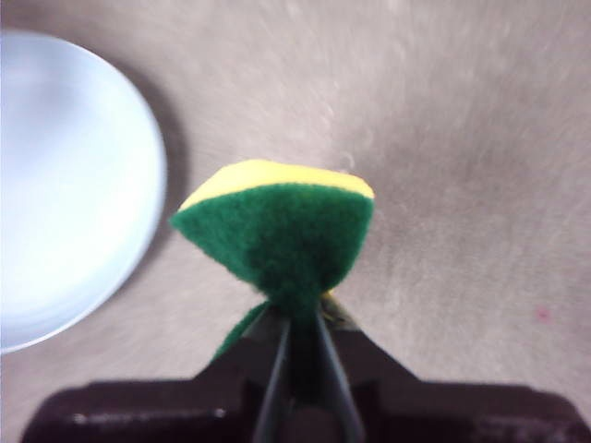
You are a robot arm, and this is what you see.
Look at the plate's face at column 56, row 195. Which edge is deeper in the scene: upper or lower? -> upper
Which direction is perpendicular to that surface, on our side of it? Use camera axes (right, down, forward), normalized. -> [-0.02, -0.15, -0.99]
